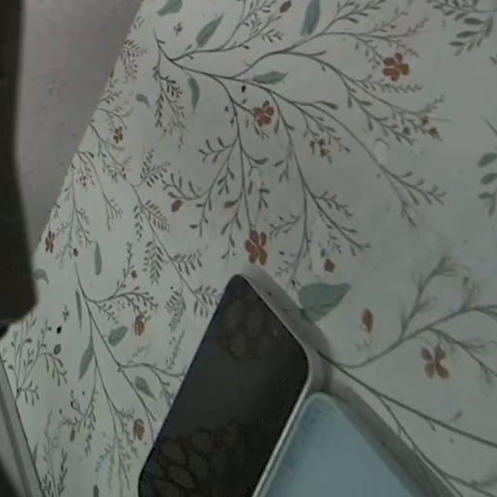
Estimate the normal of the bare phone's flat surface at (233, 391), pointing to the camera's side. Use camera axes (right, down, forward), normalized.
x=-0.75, y=-0.20, z=-0.63
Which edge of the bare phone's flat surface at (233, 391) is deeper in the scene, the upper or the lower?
upper
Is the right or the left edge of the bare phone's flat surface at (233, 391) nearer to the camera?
right
